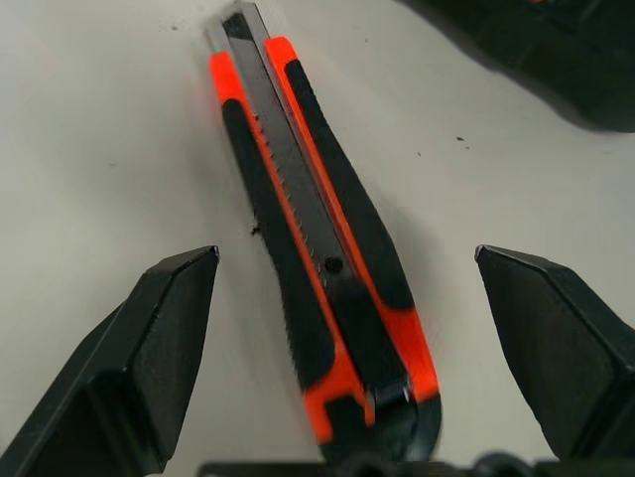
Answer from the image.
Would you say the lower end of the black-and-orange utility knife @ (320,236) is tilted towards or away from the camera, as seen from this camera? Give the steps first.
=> Ends: lower (409,465); upper (230,4)
Axis, upper to lower (right, down, forward): [0.34, 0.89, -0.29]
Result: Towards.
